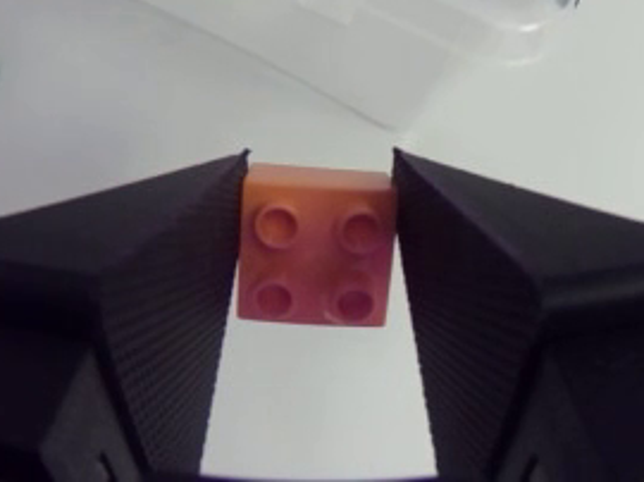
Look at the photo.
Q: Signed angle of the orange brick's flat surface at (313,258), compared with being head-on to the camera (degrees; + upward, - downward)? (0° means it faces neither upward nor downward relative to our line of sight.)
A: -23
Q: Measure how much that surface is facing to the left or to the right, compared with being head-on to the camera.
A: 0°
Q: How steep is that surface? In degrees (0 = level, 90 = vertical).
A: 28°
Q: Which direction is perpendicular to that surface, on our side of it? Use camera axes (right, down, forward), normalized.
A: x=0.02, y=0.36, z=-0.93
